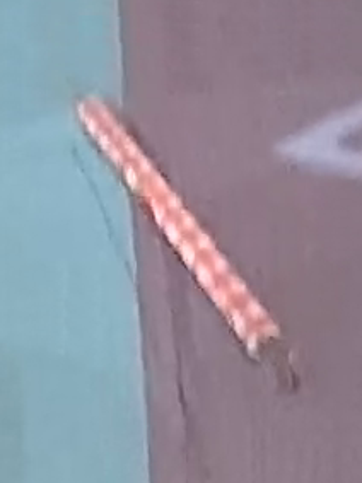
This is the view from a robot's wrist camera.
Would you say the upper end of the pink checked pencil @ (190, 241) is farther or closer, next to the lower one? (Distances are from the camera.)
farther
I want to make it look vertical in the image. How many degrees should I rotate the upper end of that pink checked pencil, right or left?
turn it 37 deg right
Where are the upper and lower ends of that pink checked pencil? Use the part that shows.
(83, 100) and (296, 385)
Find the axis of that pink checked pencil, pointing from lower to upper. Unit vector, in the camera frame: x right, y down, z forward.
x=-0.45, y=-0.61, z=0.65
